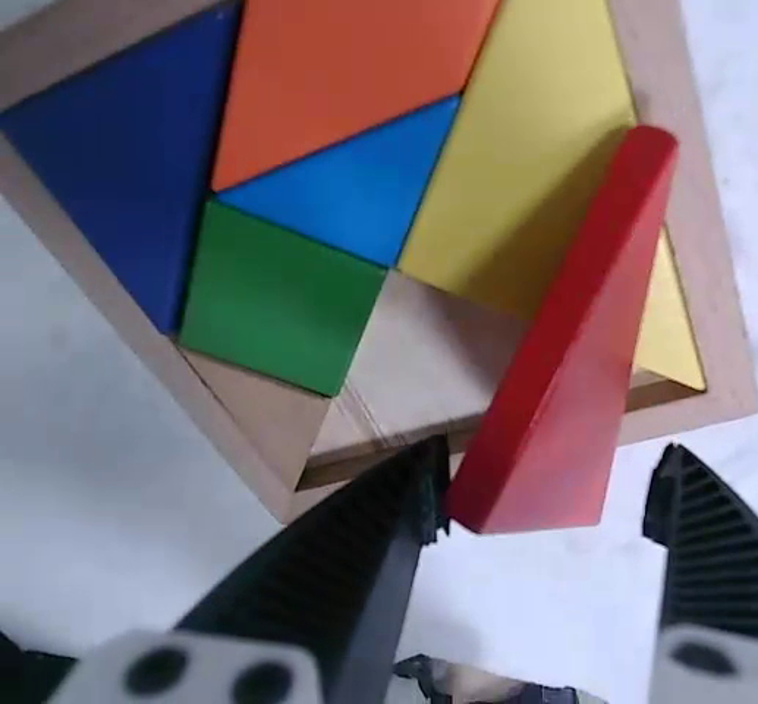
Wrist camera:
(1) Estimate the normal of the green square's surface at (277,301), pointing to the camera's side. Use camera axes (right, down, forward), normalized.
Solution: x=-0.16, y=0.61, z=-0.77
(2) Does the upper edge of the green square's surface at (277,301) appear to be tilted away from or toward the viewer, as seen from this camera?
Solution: Toward the viewer.
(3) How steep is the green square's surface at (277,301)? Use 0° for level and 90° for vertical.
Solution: 1 degree.
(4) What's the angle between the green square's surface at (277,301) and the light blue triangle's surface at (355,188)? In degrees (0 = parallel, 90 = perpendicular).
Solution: 1 degree.
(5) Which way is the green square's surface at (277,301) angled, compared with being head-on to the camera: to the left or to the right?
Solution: To the left.
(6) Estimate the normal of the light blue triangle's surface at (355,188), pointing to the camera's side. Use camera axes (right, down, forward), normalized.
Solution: x=-0.17, y=0.63, z=-0.76
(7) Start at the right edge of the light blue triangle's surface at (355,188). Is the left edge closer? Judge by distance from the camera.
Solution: No.
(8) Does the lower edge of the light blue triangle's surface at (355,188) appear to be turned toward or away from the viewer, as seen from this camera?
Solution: Away from the viewer.
